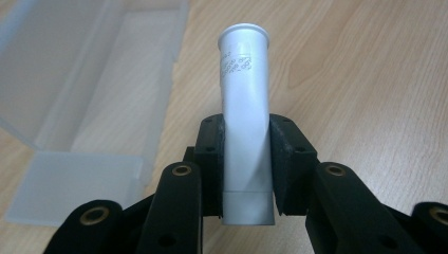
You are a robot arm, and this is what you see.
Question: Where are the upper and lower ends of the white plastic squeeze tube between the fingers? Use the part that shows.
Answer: (x=245, y=23) and (x=247, y=225)

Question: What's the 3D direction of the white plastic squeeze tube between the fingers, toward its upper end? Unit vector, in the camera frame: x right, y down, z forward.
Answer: (0.02, -0.95, 0.30)

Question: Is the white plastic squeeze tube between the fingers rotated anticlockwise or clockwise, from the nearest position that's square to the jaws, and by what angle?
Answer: Clockwise by 2°.

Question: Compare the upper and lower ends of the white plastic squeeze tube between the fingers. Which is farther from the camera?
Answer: The upper end.

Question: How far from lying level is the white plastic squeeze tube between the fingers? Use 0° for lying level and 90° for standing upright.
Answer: 10°.

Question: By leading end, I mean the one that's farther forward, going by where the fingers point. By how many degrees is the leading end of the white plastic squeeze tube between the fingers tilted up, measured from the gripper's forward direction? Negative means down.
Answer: 55

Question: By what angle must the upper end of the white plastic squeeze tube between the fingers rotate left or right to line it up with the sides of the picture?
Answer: 0°.

